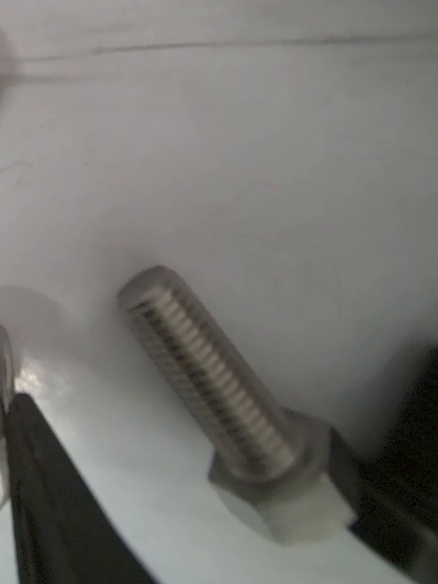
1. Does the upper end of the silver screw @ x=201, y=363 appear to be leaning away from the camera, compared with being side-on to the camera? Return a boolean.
false
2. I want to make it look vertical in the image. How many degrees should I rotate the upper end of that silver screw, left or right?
turn it 35 deg right
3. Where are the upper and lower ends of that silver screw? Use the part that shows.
x=139, y=274 and x=280, y=475
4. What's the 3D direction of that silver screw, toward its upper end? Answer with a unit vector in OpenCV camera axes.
(-0.52, -0.80, -0.28)
